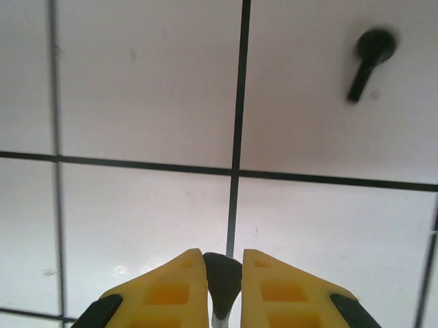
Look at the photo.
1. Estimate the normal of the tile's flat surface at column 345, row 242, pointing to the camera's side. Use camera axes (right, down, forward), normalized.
[-0.12, 0.14, -0.98]
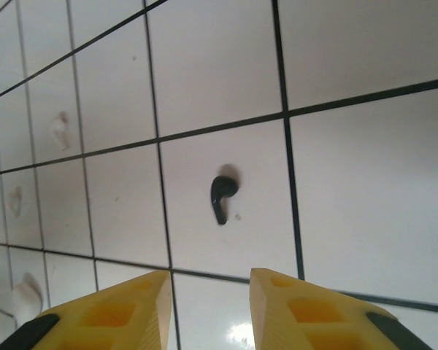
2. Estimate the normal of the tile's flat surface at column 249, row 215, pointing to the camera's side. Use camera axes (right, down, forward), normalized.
[-0.53, 0.06, -0.85]
